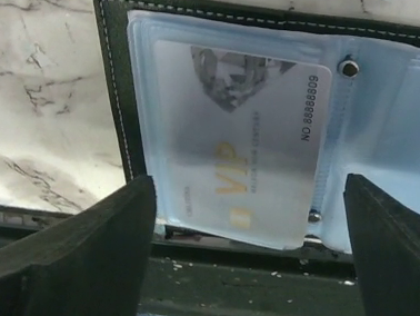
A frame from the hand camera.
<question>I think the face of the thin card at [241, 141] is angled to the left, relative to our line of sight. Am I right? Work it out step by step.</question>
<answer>Normal (right, down, forward): (-0.24, 0.65, -0.72)
Result: Yep.</answer>
